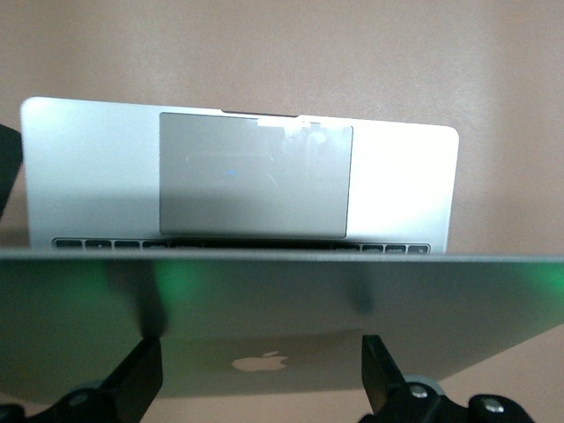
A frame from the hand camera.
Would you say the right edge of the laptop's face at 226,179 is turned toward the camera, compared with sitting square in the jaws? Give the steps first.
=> Normal (right, down, forward): [0.14, 0.12, -0.98]
Line between the fingertips: [1.00, -0.02, -0.01]
Result: No
